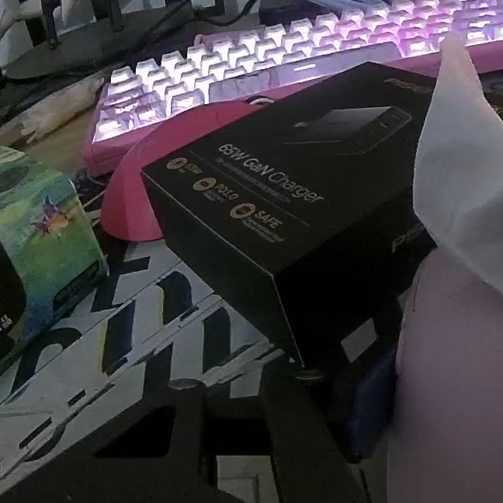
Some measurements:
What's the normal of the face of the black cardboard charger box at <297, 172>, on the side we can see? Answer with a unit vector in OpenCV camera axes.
x=-0.25, y=-0.79, z=-0.57
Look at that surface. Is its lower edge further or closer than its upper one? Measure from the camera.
closer
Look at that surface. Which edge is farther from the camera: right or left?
left
